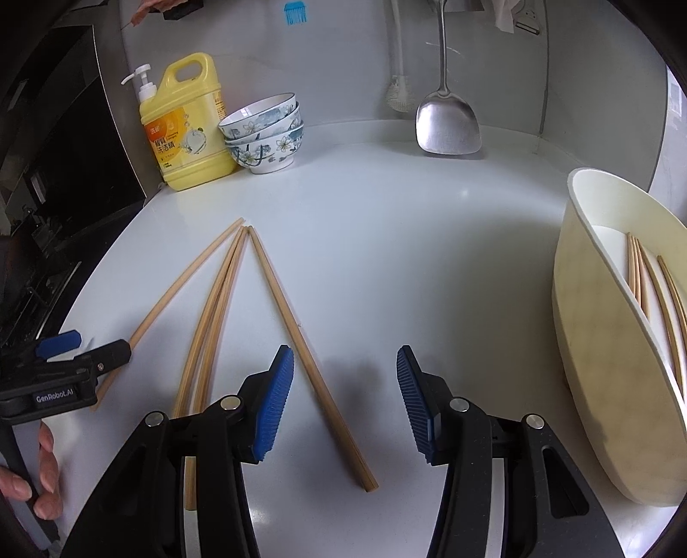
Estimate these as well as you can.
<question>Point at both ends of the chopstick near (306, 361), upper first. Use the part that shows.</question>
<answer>(251, 225) and (374, 490)</answer>
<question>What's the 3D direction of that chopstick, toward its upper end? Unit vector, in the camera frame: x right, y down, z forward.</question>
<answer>[-0.44, -0.62, 0.65]</answer>
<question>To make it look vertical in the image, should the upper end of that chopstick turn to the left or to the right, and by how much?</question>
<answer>Turn it to the right by 25 degrees.</answer>
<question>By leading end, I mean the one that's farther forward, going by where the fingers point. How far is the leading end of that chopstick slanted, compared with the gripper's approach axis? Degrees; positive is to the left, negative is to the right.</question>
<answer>30</answer>
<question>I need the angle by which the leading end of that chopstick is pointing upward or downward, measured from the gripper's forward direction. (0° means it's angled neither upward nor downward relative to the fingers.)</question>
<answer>Upward by 32 degrees.</answer>
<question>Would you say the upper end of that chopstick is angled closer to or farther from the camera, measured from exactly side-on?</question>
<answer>Farther from the camera.</answer>
